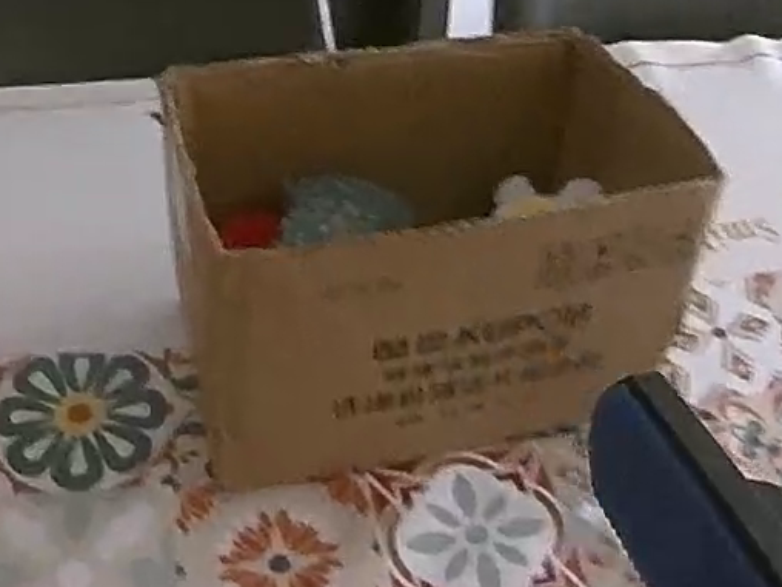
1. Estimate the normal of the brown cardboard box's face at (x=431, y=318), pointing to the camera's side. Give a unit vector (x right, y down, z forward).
[0.29, 0.67, -0.69]
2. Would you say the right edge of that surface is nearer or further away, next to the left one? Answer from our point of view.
further away
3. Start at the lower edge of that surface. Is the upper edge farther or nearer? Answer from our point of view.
nearer
